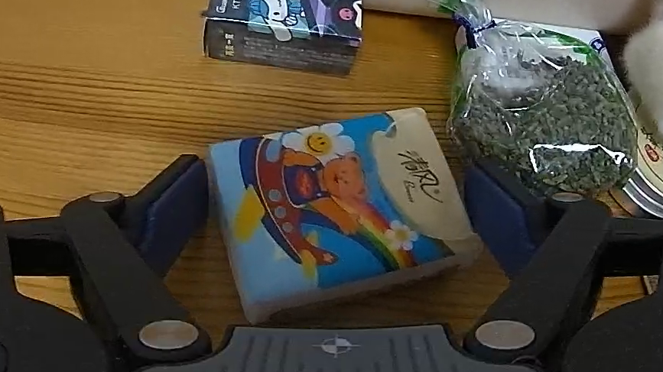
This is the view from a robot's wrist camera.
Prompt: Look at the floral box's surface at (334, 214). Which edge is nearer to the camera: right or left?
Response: Left.

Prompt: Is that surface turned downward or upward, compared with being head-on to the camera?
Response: Up.

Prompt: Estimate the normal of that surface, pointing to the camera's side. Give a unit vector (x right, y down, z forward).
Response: [0.13, -0.37, -0.92]

